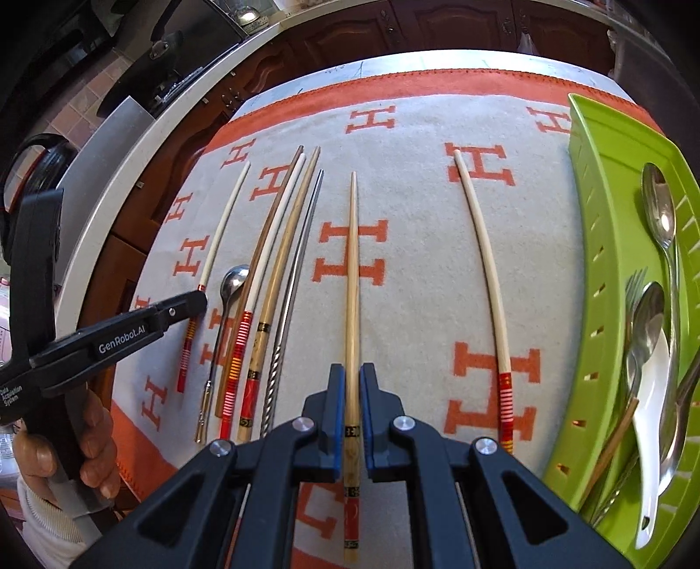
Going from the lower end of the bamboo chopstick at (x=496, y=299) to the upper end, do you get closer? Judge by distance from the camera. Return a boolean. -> False
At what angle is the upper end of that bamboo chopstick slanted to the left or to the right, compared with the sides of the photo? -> 9 deg to the left
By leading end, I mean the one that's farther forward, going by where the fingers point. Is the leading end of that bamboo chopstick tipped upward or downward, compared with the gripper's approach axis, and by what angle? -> 55 deg upward
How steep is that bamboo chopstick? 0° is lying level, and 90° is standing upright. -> 1 deg
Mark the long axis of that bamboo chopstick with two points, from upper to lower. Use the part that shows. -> (x=454, y=150) and (x=505, y=454)
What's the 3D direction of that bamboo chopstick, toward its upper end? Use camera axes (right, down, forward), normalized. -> [0.02, -0.92, 0.40]
